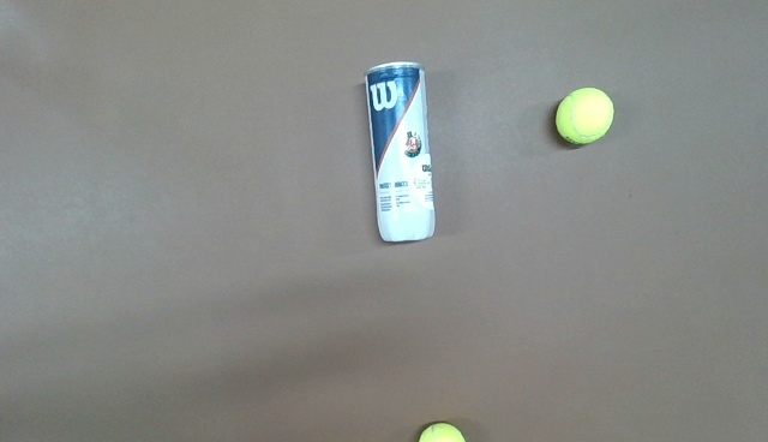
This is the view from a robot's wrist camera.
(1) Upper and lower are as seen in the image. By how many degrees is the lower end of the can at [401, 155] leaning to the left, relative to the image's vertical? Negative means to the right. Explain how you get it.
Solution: Ends: lower [405, 240]; upper [397, 62]
Result: -3
